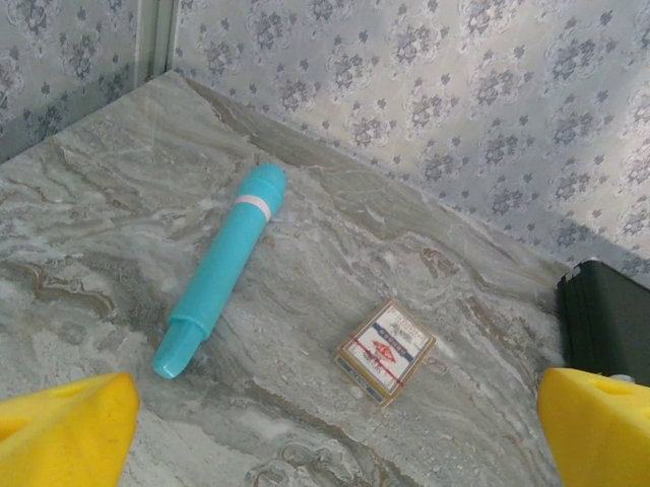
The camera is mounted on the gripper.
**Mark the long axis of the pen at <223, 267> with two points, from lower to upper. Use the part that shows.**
<162, 377> and <278, 166>

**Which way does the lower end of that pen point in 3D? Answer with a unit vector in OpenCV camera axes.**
(-0.23, 0.69, -0.69)

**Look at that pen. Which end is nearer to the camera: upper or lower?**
lower

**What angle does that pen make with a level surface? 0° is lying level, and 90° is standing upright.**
5°

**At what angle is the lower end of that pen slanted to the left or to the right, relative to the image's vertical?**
left by 29°

